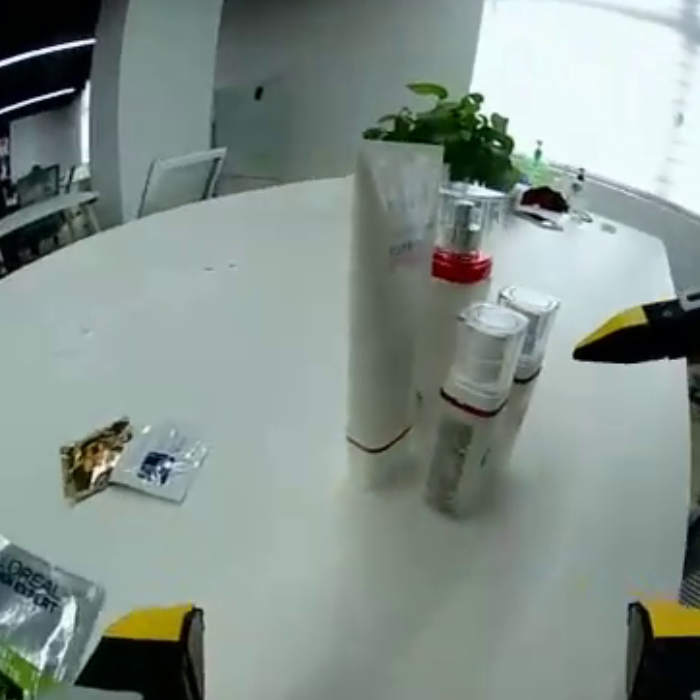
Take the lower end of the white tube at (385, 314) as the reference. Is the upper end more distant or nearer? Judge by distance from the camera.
nearer
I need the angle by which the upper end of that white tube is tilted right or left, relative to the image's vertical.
3 degrees right
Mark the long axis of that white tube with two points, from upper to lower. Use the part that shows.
(397, 143) and (377, 488)
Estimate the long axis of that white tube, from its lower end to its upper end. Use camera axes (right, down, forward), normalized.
x=-0.01, y=-0.85, z=-0.52
